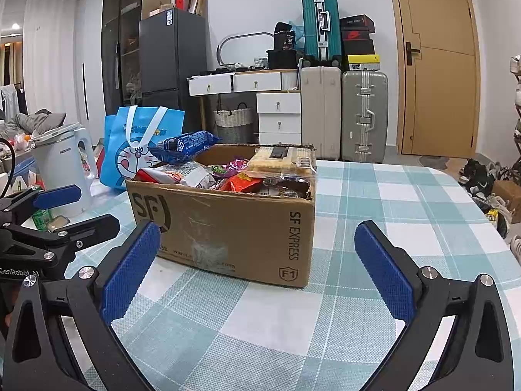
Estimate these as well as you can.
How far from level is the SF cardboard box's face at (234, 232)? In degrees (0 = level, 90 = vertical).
88 degrees
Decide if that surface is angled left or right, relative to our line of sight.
left
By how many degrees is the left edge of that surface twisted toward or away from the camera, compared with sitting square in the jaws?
17 degrees away
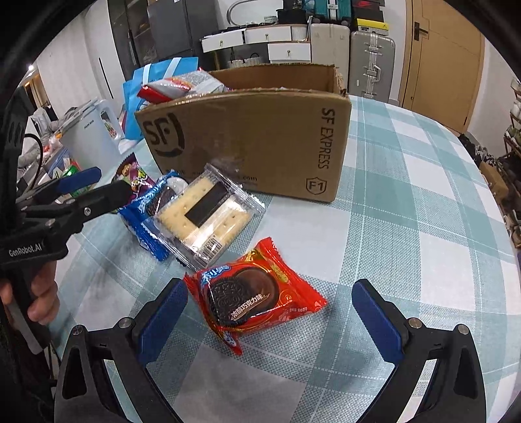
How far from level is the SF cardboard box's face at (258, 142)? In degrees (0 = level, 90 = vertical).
88 degrees
